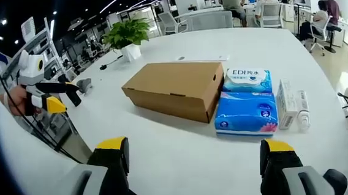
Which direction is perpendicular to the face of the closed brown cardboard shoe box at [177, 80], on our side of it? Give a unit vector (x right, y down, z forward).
(-0.32, -0.70, -0.64)

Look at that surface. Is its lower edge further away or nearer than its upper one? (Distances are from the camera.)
nearer

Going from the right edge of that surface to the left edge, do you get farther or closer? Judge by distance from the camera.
farther

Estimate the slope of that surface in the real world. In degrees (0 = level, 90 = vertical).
2°

